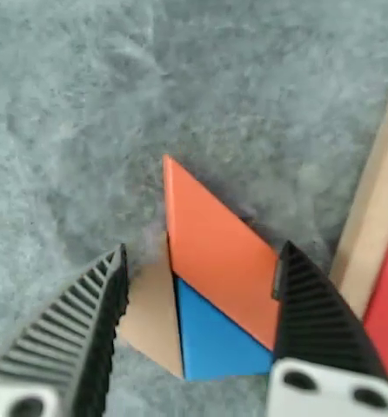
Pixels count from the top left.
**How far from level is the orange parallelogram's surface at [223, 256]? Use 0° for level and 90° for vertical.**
5°.

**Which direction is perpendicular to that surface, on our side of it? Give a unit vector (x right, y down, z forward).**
(0.06, 0.07, -1.00)

